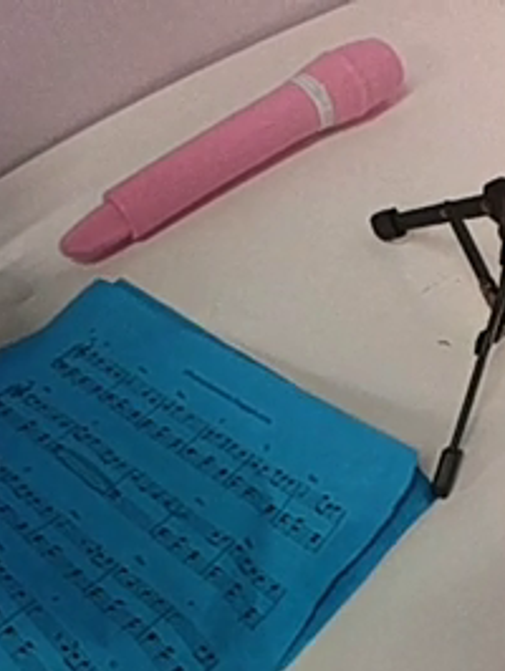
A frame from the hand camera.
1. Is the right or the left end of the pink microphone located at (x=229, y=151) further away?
the right end
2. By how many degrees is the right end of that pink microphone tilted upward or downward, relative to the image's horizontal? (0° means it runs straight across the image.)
31° upward
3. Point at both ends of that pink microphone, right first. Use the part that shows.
(x=398, y=56) and (x=66, y=256)
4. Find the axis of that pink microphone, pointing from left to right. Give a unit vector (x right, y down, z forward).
(0.79, -0.56, 0.27)
